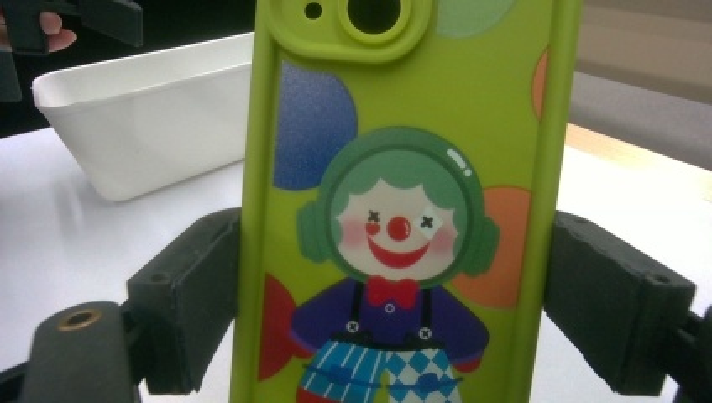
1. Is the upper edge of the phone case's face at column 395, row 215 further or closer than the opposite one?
Closer.
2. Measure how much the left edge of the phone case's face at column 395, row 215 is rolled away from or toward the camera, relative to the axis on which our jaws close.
2° away.
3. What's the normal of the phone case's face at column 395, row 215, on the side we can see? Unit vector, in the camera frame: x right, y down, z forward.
x=-0.03, y=0.10, z=-0.99
